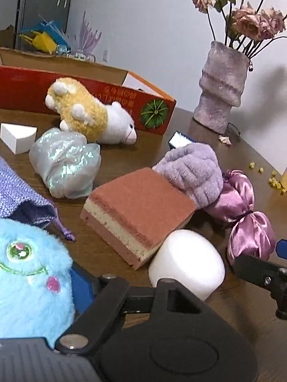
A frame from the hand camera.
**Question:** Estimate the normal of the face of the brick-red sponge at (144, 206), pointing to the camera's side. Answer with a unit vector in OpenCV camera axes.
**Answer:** (0.40, -0.78, -0.49)

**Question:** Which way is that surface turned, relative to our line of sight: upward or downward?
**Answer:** Up

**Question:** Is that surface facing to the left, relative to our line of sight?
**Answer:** No

